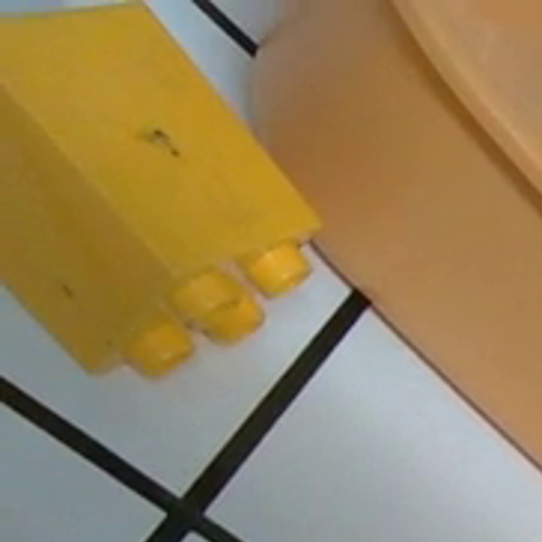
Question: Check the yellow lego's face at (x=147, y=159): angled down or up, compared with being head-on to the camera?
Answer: Up.

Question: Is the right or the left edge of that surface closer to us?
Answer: The left edge.

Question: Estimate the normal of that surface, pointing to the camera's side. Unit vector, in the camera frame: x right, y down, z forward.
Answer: x=0.45, y=-0.52, z=-0.73

